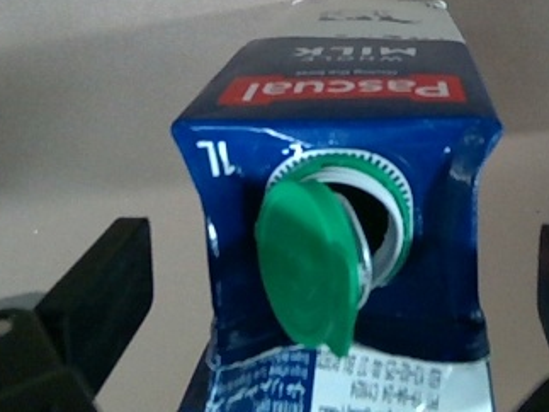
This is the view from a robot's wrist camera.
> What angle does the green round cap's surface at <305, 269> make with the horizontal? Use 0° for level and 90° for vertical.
34 degrees.
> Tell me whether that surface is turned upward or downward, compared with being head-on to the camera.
Down.
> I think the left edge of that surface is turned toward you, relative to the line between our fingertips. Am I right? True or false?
False.
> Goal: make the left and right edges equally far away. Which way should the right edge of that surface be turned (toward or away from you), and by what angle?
Turn it away from me by 42 degrees.
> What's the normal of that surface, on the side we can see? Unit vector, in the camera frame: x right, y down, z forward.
x=-0.68, y=0.22, z=-0.70
